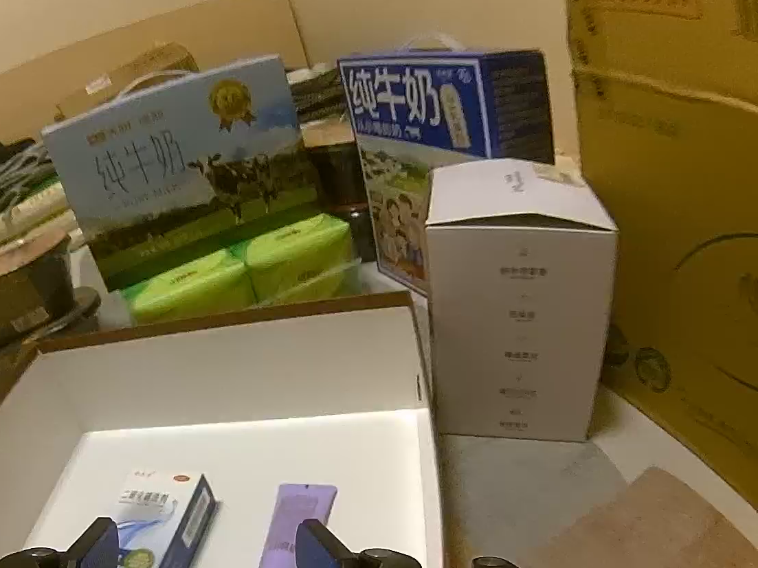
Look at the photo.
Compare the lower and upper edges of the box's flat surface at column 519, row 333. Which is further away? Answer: lower
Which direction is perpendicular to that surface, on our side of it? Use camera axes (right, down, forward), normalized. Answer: x=-0.15, y=0.47, z=-0.87
